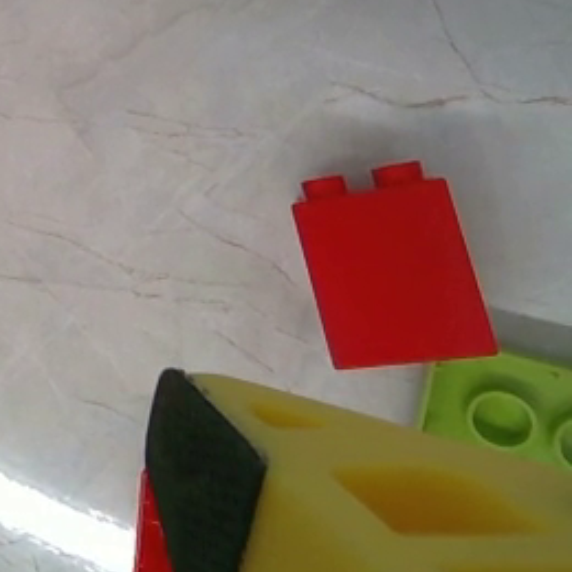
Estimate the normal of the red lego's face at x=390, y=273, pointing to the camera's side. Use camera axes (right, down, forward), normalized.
[-0.06, 0.11, -0.99]
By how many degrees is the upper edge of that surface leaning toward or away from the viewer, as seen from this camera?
toward by 5°
